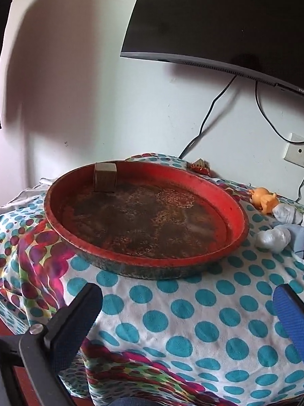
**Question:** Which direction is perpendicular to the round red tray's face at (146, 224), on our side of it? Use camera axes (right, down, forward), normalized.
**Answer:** [0.14, -0.87, -0.46]

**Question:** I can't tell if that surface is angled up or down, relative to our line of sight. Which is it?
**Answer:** Up.

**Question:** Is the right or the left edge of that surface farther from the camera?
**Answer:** Right.

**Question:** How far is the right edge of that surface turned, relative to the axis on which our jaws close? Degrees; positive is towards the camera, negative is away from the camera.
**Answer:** -12

